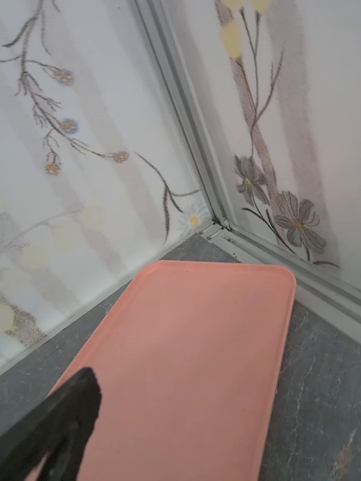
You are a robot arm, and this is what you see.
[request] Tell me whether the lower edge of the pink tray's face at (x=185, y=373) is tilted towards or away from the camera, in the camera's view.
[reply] Towards the camera.
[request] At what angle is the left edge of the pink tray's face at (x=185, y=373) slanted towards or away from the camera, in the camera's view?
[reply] 26° away from the camera.
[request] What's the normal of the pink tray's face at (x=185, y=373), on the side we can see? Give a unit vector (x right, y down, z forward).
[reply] [-0.38, -0.76, -0.53]
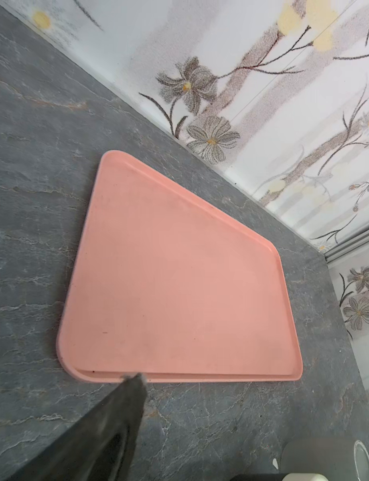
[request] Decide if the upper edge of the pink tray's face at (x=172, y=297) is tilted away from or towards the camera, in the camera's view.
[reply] Away from the camera.
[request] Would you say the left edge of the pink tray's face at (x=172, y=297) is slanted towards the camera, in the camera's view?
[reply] Yes.
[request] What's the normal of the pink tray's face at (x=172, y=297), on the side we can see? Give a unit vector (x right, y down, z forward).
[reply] [0.62, -0.45, -0.65]
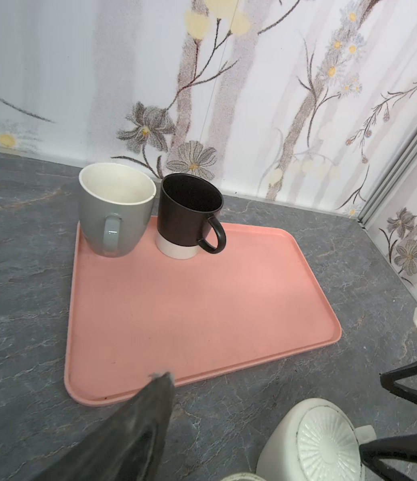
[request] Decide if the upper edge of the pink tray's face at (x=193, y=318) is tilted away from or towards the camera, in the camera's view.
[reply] Away from the camera.
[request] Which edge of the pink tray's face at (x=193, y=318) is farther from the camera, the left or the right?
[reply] The right edge.
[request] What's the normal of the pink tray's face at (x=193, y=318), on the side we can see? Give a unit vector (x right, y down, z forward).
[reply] [0.27, -0.71, -0.65]
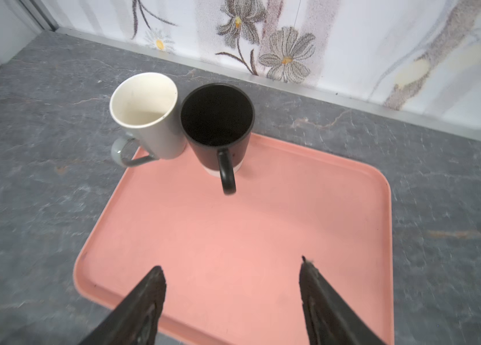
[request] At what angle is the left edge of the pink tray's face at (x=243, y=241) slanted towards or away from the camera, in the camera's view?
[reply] 2° towards the camera.
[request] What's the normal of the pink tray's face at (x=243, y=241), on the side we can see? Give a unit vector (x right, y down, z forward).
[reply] [0.03, -0.39, -0.92]
